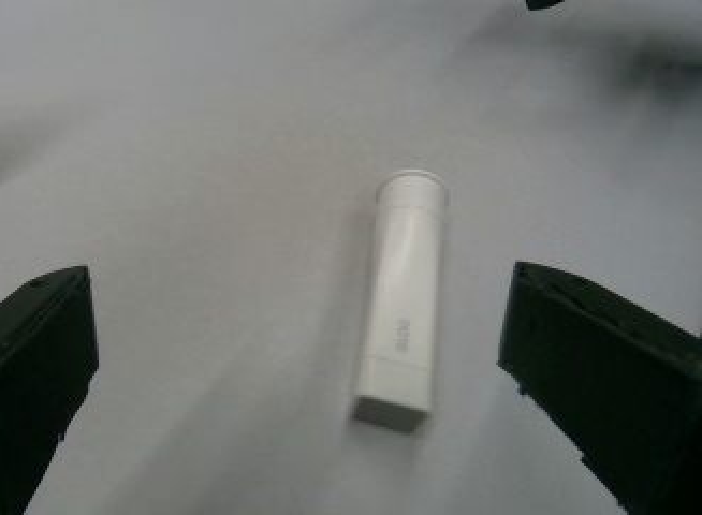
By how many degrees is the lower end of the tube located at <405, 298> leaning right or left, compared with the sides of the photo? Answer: left by 6 degrees
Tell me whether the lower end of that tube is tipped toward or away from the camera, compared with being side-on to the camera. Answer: toward the camera
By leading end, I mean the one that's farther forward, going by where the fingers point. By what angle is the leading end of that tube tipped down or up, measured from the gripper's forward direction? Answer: up by 34 degrees
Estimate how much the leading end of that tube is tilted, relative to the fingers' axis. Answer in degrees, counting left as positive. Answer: -19
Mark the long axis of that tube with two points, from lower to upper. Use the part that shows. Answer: <390, 429> and <418, 170>
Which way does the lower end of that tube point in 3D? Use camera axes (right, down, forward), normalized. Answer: (-0.15, 0.77, -0.63)
